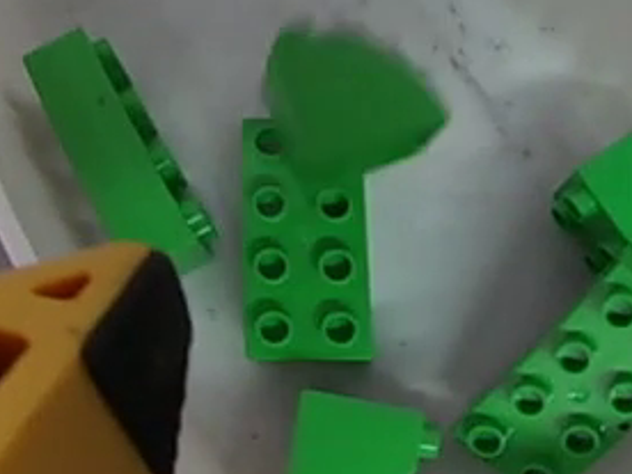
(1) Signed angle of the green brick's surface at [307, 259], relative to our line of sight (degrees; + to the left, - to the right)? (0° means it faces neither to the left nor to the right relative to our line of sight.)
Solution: 4
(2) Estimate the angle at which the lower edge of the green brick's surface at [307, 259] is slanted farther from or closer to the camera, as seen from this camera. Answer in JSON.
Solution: {"direction": "closer", "degrees": 8}
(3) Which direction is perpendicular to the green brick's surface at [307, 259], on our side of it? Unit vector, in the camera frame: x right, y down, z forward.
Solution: x=-0.06, y=-0.16, z=-0.99
